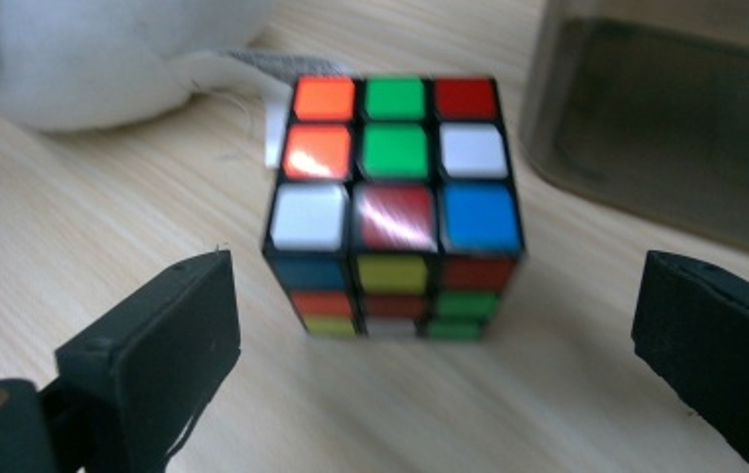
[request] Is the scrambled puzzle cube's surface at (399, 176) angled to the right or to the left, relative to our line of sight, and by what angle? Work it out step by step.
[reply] Normal (right, down, forward): (-0.06, -0.48, -0.87)
Result: to the left by 1 degree
